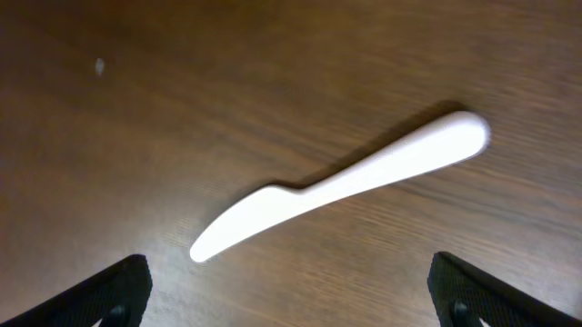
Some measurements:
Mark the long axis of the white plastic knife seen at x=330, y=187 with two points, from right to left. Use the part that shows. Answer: x=487, y=125 and x=186, y=244
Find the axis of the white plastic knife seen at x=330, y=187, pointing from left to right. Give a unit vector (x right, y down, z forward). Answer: [0.87, -0.38, -0.30]
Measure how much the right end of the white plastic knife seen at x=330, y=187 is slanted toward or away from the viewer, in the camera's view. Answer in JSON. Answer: {"direction": "toward", "degrees": 16}
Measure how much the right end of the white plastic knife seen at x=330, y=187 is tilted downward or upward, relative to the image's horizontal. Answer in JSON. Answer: {"direction": "up", "degrees": 22}
